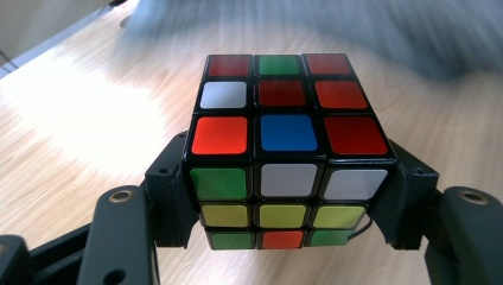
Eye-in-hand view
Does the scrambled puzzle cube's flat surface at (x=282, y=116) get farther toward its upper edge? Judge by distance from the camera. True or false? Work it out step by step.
Normal (right, down, forward): [-0.02, -0.62, -0.78]
Result: true

